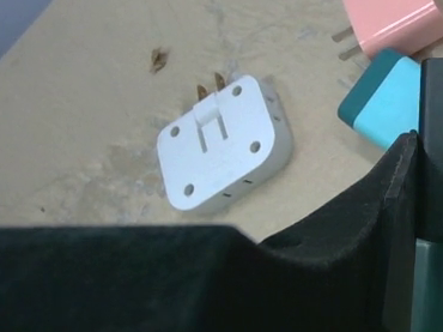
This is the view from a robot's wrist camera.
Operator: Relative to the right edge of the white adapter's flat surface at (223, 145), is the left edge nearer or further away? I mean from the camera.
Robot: further away
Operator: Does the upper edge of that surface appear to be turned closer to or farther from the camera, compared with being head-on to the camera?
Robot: farther
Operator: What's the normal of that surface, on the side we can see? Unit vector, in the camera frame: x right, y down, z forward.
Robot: (-0.65, -0.26, -0.72)
